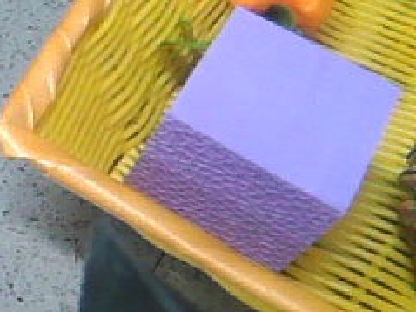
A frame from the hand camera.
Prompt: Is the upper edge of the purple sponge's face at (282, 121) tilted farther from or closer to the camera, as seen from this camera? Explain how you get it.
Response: Normal (right, down, forward): x=0.36, y=-0.50, z=-0.79
Result: Farther from the camera.

